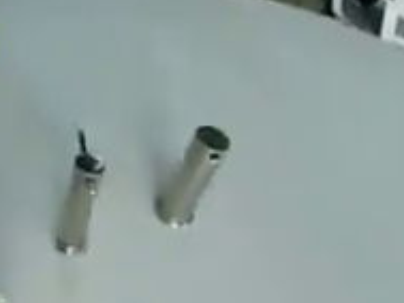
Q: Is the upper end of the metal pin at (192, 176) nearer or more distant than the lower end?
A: Nearer
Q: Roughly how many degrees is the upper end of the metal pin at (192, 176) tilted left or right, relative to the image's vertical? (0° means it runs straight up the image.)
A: Right by 29 deg
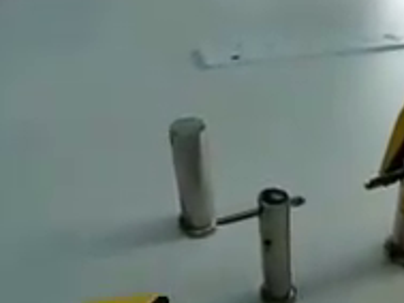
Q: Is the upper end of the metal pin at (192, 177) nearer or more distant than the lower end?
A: Nearer
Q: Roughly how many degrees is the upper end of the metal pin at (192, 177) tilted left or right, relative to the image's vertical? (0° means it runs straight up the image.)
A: Left by 8 deg
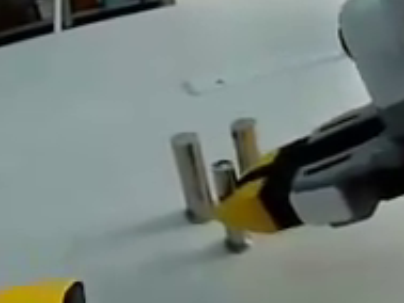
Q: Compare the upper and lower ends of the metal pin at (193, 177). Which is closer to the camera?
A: The upper end
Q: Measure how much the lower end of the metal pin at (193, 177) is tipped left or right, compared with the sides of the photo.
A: Right by 13 deg
